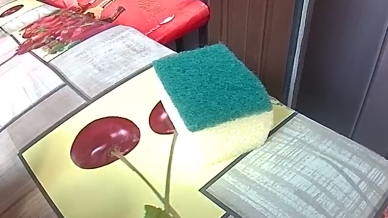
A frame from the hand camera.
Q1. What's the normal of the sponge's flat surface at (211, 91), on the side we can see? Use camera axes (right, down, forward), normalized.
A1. x=-0.10, y=-0.74, z=-0.67

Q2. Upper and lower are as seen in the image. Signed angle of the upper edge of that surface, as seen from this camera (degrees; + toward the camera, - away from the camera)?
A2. -51

